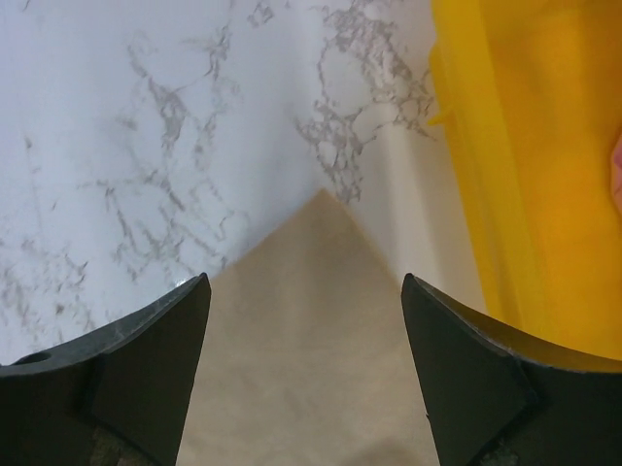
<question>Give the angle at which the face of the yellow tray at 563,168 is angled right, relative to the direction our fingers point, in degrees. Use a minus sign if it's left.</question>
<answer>0</answer>
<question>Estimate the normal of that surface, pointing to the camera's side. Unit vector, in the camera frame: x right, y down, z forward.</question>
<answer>(0.01, 0.09, -1.00)</answer>
